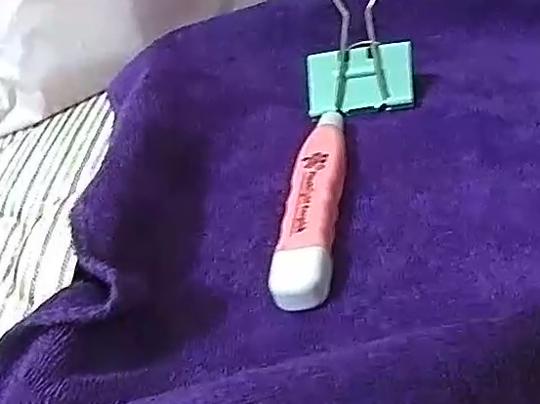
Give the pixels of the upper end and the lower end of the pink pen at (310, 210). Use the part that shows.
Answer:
(332, 110) and (294, 311)
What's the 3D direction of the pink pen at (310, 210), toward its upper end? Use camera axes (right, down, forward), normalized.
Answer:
(0.16, -0.65, 0.74)
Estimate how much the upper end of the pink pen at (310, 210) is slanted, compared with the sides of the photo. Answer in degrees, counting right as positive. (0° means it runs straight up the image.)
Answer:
11
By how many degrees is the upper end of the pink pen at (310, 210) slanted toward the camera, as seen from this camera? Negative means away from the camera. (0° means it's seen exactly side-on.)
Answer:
-50
